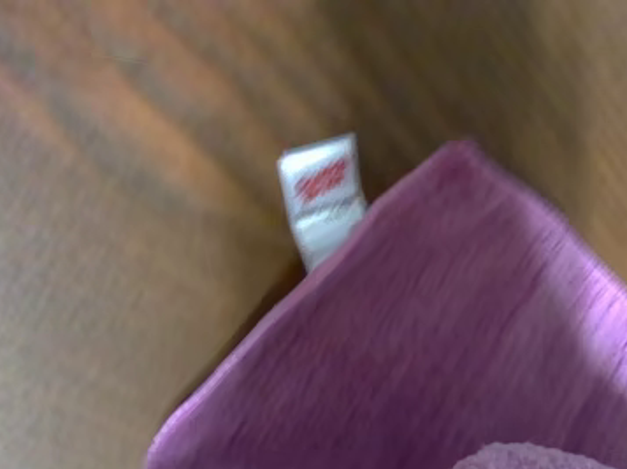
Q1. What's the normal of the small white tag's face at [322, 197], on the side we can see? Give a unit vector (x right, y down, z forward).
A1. (0.28, 0.07, -0.96)

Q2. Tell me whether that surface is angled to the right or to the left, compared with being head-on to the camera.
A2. Right

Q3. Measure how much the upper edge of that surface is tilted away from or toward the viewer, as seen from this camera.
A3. 1° toward

